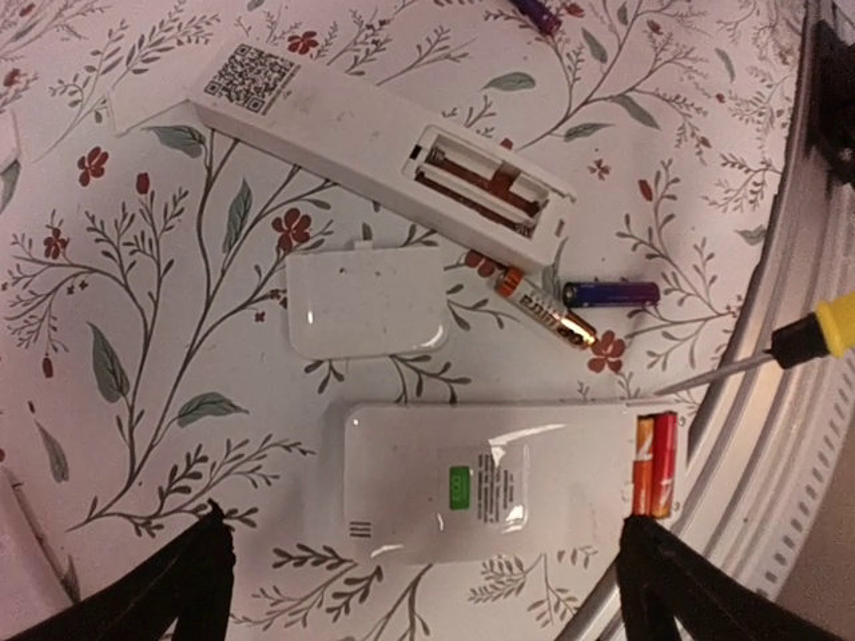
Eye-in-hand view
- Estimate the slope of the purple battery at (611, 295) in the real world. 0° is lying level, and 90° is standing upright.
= 1 degree
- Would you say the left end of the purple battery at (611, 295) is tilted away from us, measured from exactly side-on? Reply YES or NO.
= NO
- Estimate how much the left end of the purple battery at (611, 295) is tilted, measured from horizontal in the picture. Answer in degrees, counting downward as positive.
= 1
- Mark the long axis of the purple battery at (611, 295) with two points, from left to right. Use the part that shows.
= (563, 295) and (659, 294)
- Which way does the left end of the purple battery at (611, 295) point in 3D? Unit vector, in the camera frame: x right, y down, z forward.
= [-0.98, 0.03, -0.19]
